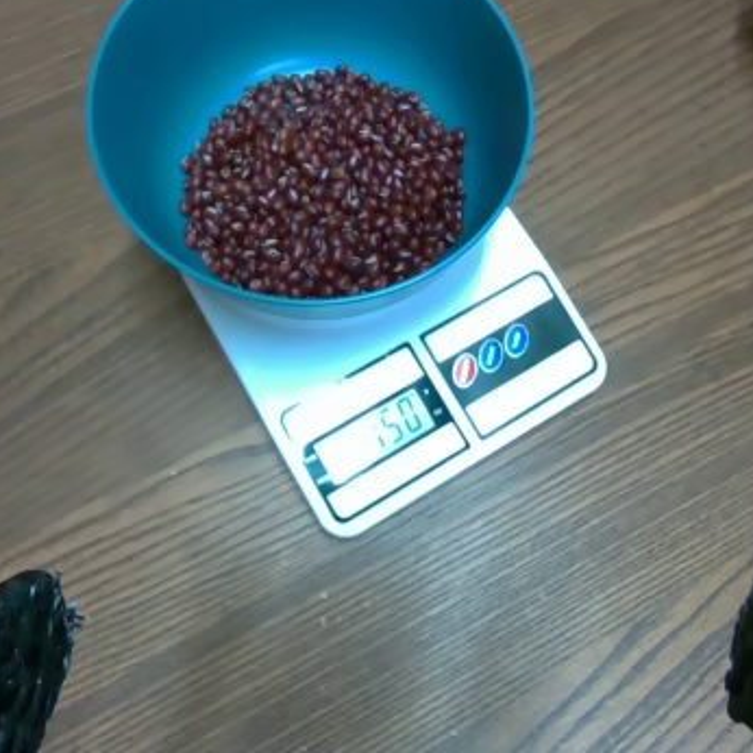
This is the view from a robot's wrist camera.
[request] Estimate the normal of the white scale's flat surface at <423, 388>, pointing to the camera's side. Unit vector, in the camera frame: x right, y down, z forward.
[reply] x=0.05, y=-0.16, z=-0.99
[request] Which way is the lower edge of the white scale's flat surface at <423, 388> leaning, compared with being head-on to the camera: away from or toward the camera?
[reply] Toward
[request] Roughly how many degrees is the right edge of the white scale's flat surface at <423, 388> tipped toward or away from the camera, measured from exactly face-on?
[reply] 7° away
